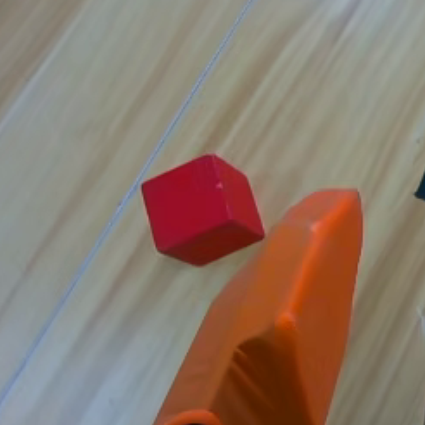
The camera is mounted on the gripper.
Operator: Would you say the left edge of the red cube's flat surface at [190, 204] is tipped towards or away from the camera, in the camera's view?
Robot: away
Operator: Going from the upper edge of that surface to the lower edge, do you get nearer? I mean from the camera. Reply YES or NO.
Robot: YES
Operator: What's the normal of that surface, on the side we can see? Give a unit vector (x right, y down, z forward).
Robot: x=-0.48, y=-0.23, z=-0.85
